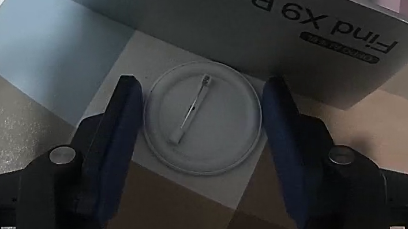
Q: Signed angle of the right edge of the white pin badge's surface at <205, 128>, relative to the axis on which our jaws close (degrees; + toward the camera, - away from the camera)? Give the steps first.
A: Normal (right, down, forward): [0.02, -0.20, -0.98]
Line between the fingertips: [1.00, 0.00, 0.00]
Result: -1
